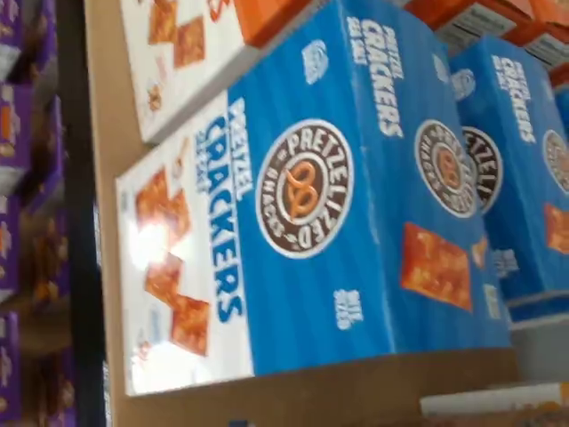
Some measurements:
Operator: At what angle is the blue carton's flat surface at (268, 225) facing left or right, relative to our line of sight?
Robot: 52° left
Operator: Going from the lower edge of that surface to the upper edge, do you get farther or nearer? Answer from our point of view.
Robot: Farther
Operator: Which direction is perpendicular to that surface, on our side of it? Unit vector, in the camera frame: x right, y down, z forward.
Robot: (-0.76, -0.13, -0.64)
